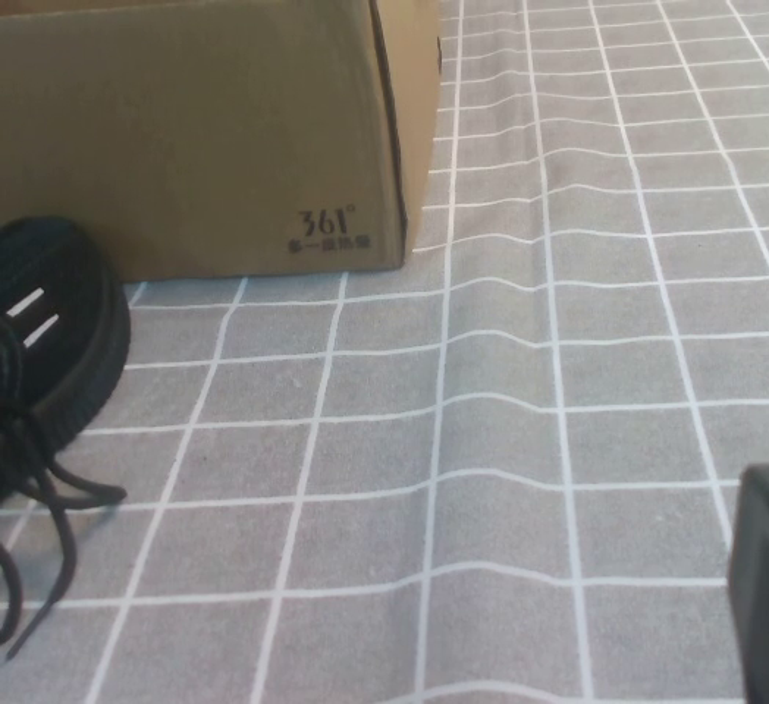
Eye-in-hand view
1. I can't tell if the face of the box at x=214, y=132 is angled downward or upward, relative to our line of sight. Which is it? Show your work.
Normal (right, down, forward): [-0.03, 0.67, -0.74]
Result: Downward.
